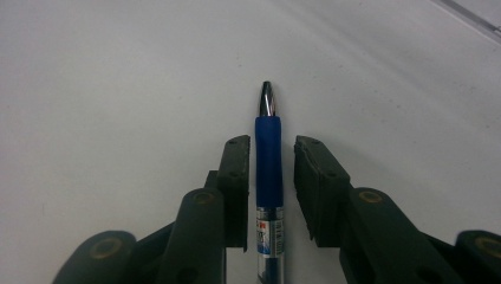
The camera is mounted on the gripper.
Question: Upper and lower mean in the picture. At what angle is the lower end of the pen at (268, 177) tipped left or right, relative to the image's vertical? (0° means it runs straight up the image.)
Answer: Right by 1°

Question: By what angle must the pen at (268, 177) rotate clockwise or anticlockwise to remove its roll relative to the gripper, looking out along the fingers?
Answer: Turn it clockwise by 2°

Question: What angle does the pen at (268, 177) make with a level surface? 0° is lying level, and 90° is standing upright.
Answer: 1°

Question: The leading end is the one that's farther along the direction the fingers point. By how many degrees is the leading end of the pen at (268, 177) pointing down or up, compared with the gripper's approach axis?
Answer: Up by 70°

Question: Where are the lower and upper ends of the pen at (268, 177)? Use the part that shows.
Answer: (271, 283) and (266, 82)

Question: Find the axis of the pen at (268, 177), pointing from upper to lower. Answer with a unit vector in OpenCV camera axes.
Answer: (0.02, 1.00, -0.03)

